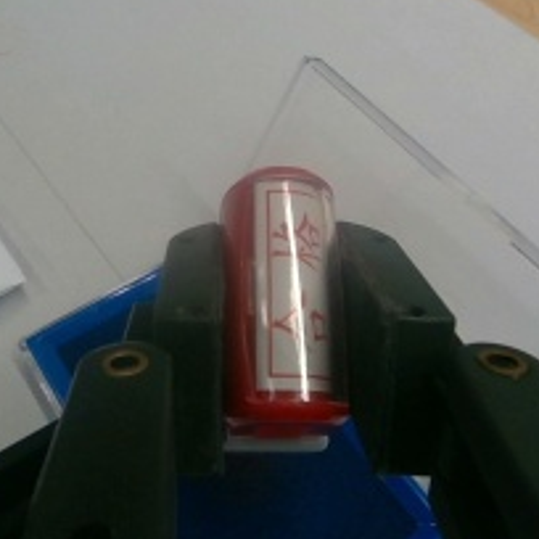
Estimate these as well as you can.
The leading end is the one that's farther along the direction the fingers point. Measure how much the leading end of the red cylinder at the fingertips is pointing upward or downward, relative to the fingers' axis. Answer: up by 50°
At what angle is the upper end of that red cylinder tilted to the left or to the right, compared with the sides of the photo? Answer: left by 1°
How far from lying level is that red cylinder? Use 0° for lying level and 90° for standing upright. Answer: 12°
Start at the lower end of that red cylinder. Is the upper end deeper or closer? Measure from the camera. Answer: deeper
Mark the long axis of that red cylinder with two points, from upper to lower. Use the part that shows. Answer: (x=282, y=168) and (x=285, y=437)
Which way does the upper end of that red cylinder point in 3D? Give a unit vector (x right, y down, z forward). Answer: (0.00, -0.94, 0.34)
